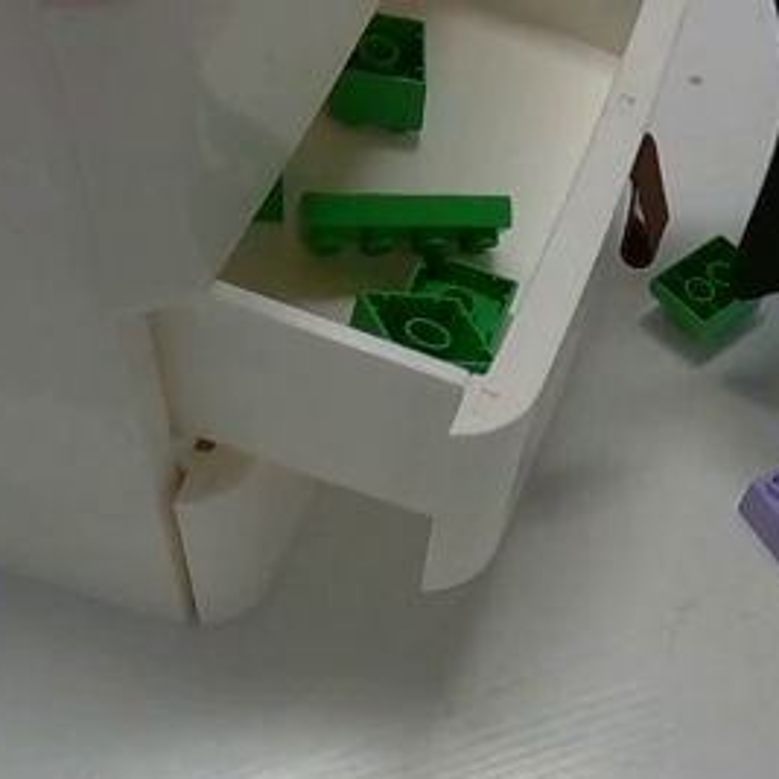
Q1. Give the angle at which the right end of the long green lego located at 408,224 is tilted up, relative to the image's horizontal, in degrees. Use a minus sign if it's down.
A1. -2

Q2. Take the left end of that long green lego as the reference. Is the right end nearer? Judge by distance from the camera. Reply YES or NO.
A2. NO

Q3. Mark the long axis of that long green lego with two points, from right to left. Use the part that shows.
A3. 512,228 and 300,220

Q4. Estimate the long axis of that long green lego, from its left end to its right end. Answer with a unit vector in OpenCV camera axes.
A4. [0.99, -0.03, 0.14]

